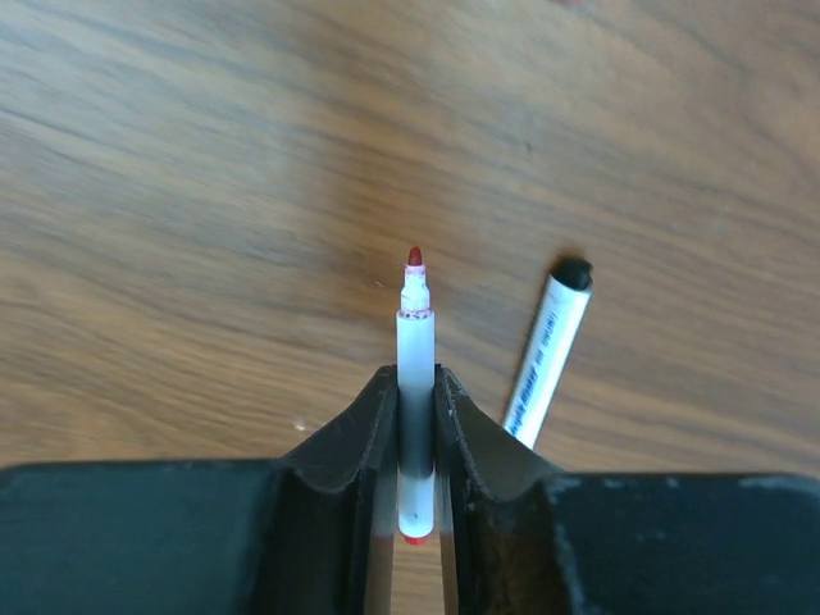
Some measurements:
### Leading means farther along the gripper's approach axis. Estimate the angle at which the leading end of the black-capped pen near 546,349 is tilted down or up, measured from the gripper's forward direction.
up by 70 degrees

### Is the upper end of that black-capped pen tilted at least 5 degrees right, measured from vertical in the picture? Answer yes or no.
yes

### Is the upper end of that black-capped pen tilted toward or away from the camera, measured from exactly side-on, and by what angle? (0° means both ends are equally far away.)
toward the camera by 31 degrees

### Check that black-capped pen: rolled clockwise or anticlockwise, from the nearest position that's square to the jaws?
clockwise

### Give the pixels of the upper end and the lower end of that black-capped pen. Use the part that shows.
578,255 and 515,442

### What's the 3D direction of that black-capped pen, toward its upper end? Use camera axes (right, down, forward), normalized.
[0.14, -0.86, -0.48]

